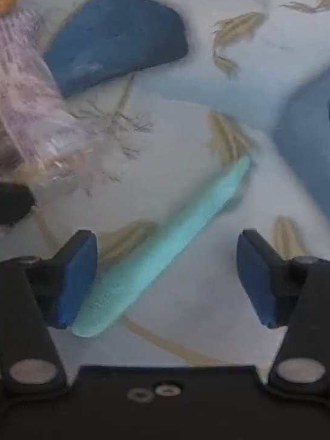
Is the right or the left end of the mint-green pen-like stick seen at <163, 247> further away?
The right end

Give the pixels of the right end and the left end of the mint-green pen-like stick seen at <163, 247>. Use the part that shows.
<250, 158> and <73, 333>

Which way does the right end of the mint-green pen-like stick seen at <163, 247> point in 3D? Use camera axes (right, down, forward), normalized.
(0.67, -0.66, 0.33)

